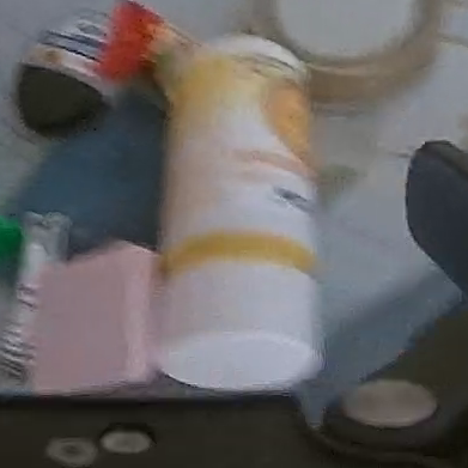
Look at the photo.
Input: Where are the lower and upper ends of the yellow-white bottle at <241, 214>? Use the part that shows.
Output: <240, 391> and <240, 36>
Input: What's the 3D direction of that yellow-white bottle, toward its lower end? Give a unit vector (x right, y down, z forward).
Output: [0.00, 0.88, -0.47]
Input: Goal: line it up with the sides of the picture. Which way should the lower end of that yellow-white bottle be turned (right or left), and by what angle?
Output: 0 deg
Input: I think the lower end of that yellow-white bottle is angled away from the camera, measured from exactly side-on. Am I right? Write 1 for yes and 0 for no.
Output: 0
